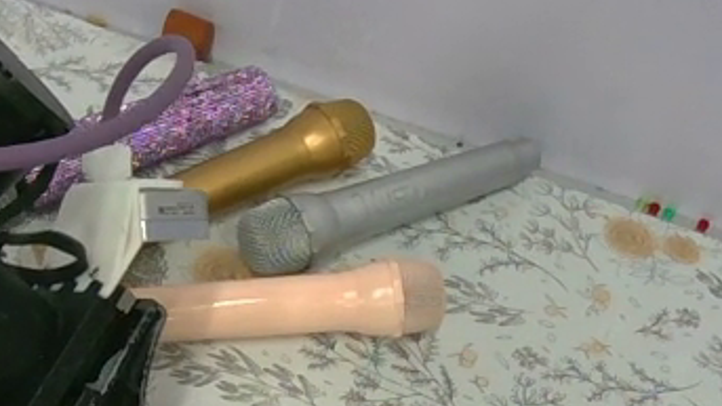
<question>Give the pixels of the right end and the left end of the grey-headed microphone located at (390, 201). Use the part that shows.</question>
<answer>(540, 151) and (240, 251)</answer>
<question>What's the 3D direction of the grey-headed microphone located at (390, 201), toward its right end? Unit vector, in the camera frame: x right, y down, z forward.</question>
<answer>(0.78, -0.26, 0.56)</answer>
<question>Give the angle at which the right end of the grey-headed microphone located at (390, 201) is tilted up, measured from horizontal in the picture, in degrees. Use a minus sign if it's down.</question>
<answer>18</answer>
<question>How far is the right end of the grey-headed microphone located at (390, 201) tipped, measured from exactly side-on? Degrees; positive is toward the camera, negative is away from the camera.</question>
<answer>-37</answer>
